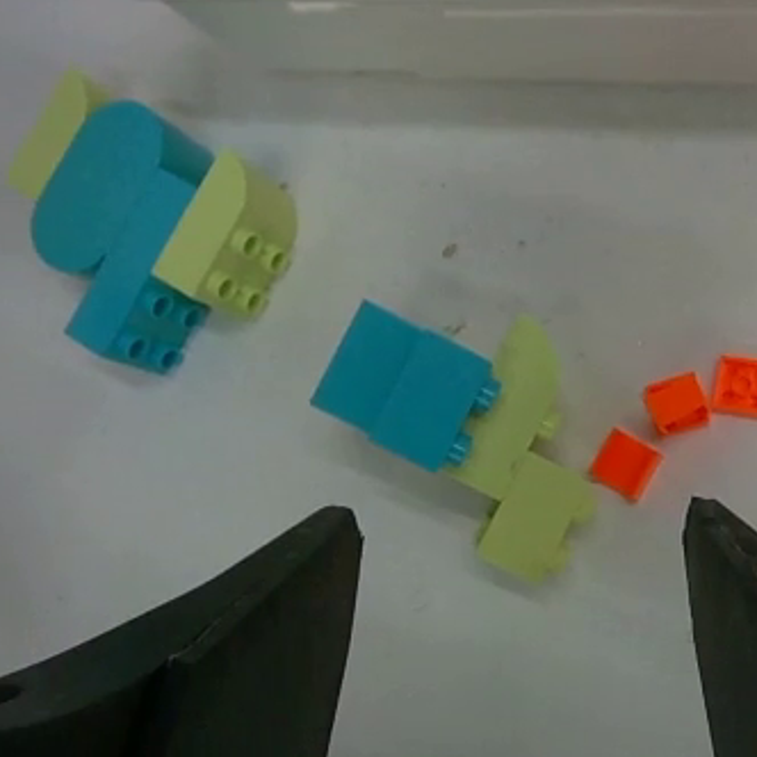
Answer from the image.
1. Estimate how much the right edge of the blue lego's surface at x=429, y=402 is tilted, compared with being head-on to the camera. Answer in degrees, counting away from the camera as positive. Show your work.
Normal (right, down, forward): (-0.11, -0.06, -0.99)
Result: -3
